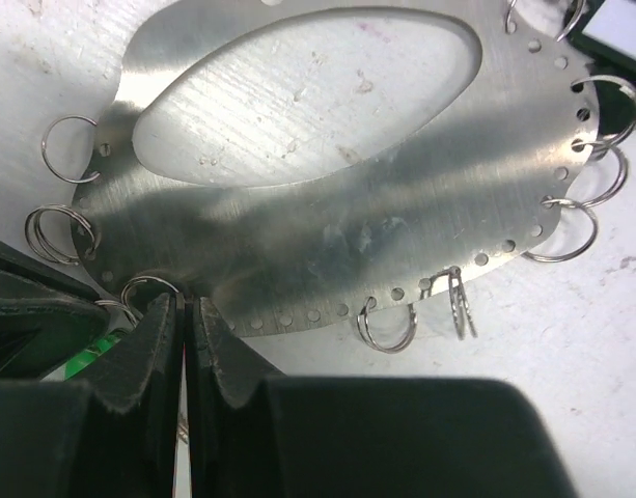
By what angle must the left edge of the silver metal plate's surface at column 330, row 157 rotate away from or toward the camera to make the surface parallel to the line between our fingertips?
Turn it toward the camera by 5 degrees
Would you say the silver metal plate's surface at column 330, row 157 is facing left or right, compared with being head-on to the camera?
Right
